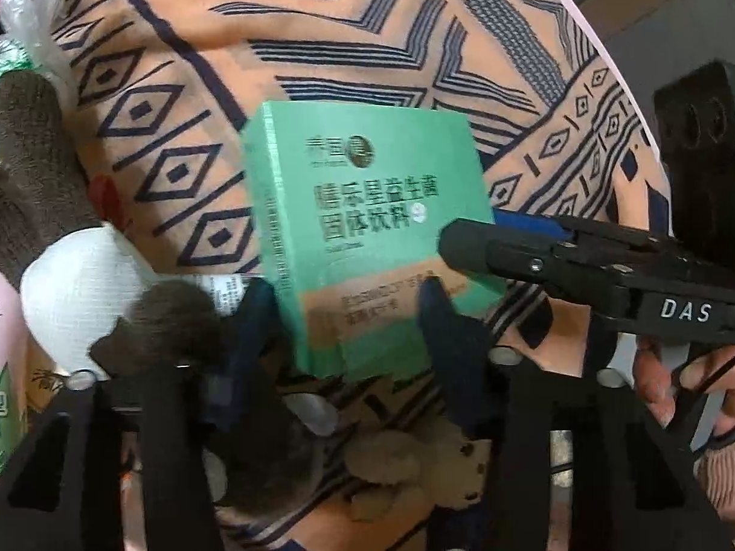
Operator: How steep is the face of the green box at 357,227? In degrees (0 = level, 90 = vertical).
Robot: 10 deg
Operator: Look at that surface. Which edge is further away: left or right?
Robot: the right edge
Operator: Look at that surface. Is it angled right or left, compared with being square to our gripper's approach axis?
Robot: right
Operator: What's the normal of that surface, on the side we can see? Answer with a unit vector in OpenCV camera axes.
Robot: x=0.56, y=-0.05, z=-0.83
